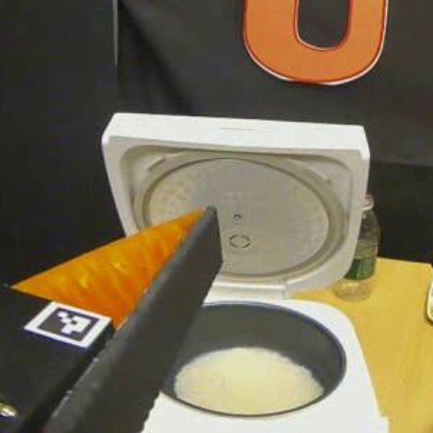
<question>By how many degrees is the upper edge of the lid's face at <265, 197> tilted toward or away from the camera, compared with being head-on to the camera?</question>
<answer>Toward the camera by 40°.</answer>
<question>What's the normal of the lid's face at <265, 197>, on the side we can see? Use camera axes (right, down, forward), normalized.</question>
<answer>(-0.17, 0.67, -0.72)</answer>
